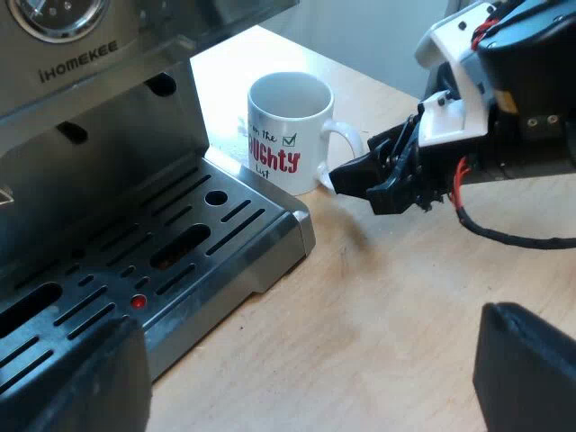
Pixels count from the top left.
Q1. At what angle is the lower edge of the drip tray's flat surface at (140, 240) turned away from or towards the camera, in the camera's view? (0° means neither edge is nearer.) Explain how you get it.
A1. Normal (right, down, forward): (0.04, -0.70, -0.71)
Result: 42° towards the camera

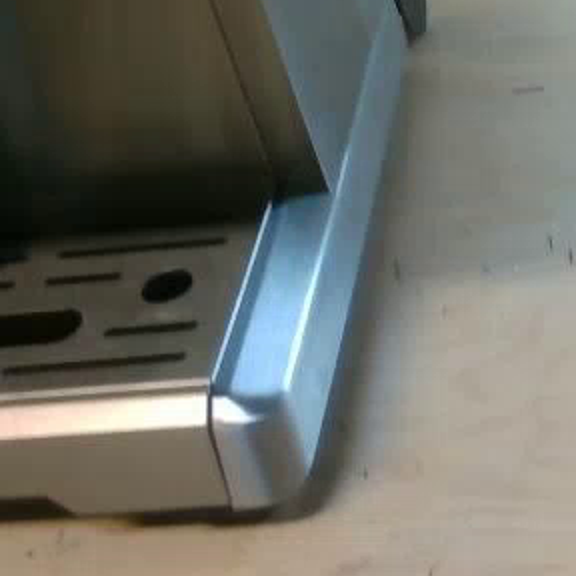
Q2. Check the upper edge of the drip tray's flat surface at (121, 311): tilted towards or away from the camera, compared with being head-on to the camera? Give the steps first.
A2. Normal (right, down, forward): (-0.29, -0.75, -0.60)
Result: away from the camera

